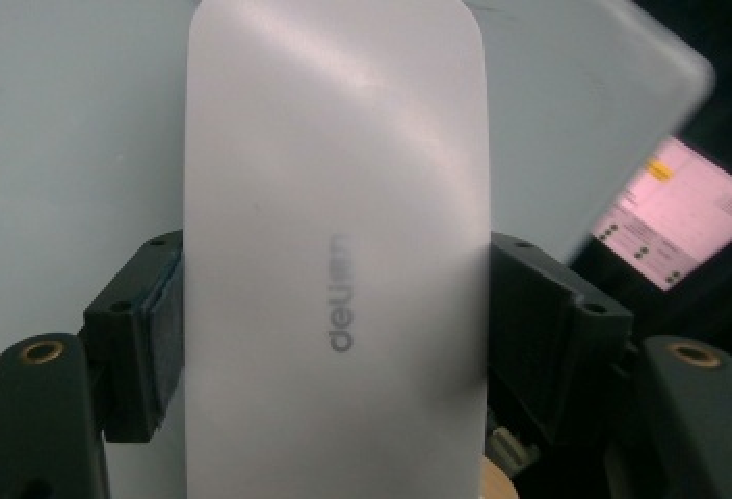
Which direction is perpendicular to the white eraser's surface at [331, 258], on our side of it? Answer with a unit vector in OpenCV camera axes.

[0.18, -0.01, -0.98]

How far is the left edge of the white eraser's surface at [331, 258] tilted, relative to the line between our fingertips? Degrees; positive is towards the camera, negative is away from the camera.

1

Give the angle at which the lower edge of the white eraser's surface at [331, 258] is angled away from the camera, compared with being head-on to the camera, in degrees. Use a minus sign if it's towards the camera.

0

